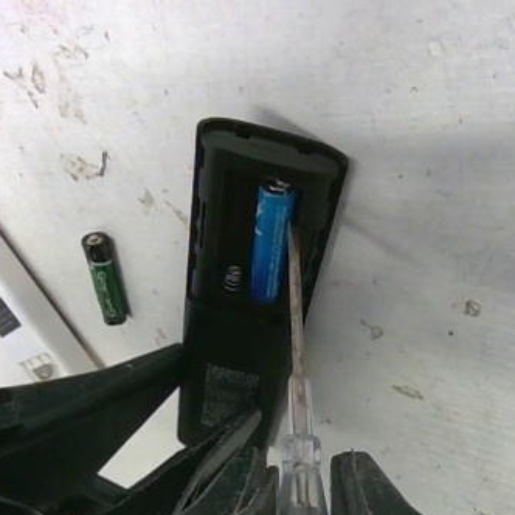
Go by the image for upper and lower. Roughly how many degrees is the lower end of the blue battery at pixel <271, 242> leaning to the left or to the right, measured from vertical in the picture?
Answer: 7° to the left
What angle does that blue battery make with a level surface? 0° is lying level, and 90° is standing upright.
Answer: 5°
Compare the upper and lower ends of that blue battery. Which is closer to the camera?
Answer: The upper end
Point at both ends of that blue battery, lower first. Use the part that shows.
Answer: <263, 303> and <278, 180>
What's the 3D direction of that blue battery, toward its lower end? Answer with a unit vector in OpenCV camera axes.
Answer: (-0.09, 0.80, 0.59)
